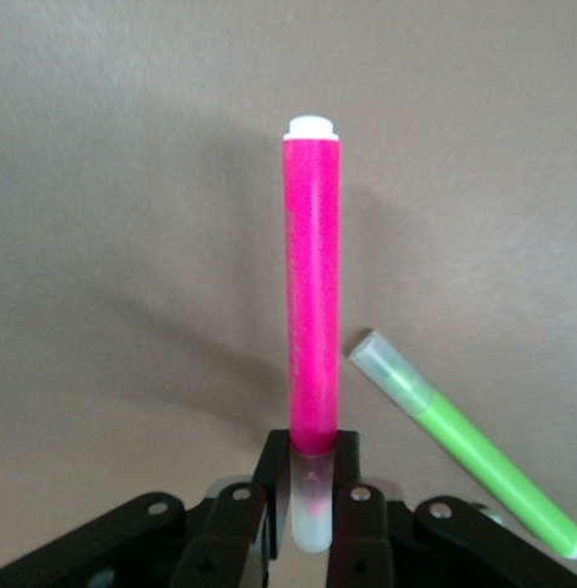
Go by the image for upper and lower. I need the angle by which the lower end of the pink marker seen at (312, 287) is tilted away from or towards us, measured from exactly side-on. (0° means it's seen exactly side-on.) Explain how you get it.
Ends: lower (315, 455); upper (310, 116)
Axis, upper to lower (right, down, forward): (0.03, 0.95, 0.30)
Result: 19° away from us
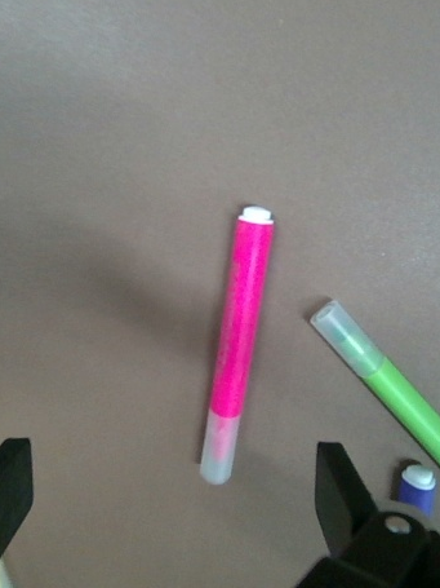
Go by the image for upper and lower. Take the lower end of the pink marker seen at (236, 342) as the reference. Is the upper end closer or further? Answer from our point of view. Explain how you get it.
Ends: upper (256, 206); lower (214, 484)
Axis, lower to upper (right, down, forward): (0.13, -0.96, -0.25)
Result: closer
